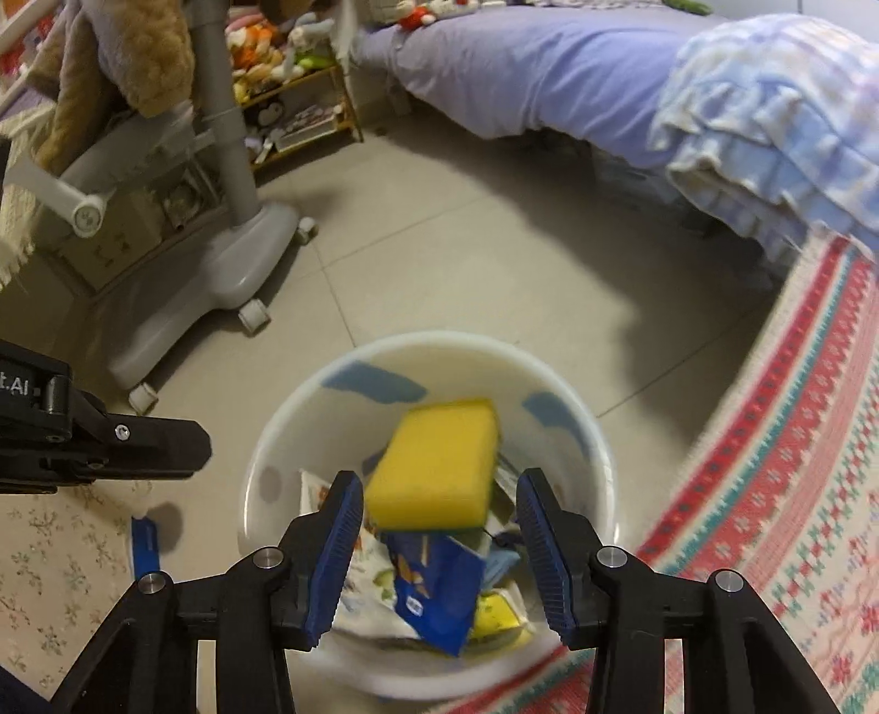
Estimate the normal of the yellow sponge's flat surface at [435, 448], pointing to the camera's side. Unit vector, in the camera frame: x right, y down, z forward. x=-0.30, y=-0.86, z=-0.42
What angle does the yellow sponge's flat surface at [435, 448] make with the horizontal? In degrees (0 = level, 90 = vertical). 25 degrees
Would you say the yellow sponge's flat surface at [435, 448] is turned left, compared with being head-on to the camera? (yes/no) yes
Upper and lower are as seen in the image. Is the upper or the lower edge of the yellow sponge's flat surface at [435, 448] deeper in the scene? the upper edge
